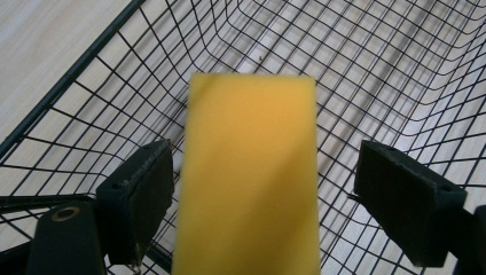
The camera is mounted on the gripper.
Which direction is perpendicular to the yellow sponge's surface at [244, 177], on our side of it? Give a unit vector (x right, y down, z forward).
[0.02, -0.24, -0.97]

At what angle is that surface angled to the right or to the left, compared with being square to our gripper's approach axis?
Right by 2 deg

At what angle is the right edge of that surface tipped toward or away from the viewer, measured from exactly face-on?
Away by 2 deg

